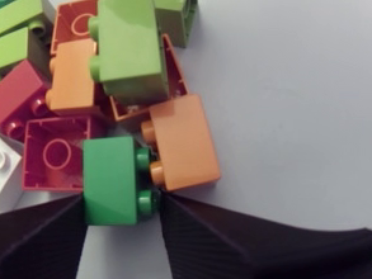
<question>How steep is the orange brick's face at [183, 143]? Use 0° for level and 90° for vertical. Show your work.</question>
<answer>Normal (right, down, forward): [-0.03, -0.25, -0.97]
Up: [-0.04, -0.22, -0.97]
Result: 2 degrees.</answer>
